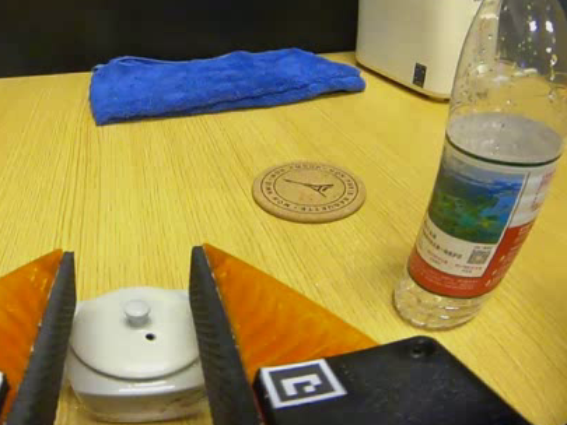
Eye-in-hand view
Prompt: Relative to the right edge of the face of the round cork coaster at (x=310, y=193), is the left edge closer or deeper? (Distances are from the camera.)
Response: closer

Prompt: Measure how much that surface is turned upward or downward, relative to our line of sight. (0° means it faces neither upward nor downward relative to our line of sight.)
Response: 56 degrees upward

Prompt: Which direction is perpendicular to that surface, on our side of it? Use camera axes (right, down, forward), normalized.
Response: [0.09, -0.80, -0.60]

